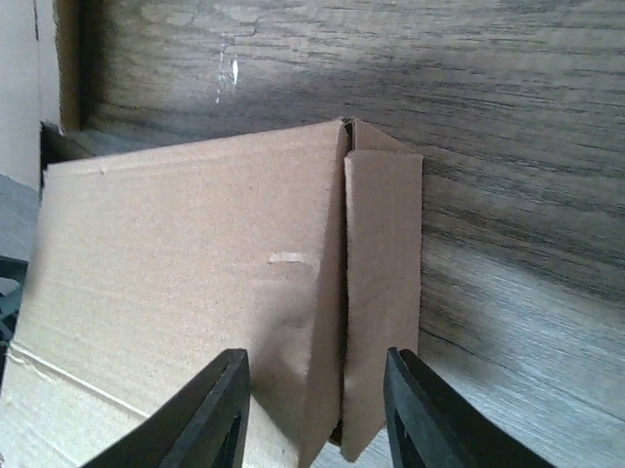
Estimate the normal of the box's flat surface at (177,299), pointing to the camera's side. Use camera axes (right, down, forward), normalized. (-0.54, -0.15, -0.83)
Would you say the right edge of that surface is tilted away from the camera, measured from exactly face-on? no
